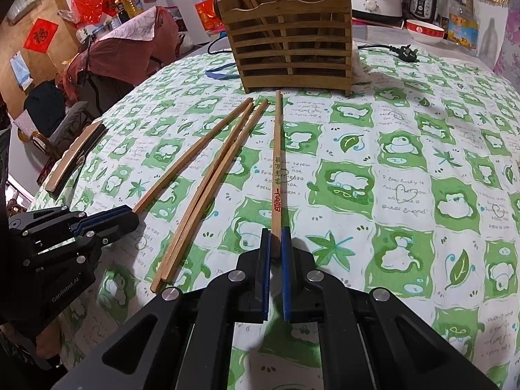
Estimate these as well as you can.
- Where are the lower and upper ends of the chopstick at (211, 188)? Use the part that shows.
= (165, 281) and (266, 99)
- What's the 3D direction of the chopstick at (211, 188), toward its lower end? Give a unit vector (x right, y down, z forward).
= (-0.33, 0.80, -0.51)
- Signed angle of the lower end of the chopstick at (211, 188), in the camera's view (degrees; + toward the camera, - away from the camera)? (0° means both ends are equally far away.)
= 34
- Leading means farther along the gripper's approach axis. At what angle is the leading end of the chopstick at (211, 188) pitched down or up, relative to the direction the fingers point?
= 38 degrees up
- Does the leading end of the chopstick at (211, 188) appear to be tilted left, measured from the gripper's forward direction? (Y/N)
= N
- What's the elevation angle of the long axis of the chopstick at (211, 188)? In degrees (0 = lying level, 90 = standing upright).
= 1 degree
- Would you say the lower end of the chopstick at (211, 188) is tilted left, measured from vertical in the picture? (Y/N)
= Y
